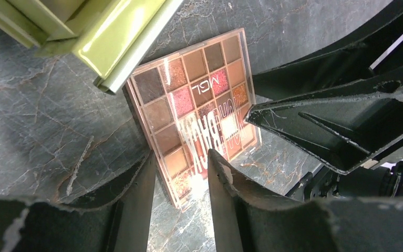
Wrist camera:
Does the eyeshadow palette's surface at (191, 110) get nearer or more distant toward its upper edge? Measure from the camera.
nearer

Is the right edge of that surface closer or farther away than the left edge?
farther away

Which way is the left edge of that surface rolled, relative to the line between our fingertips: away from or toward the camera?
toward

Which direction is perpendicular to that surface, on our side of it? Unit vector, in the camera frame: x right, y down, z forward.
x=0.65, y=0.18, z=-0.74

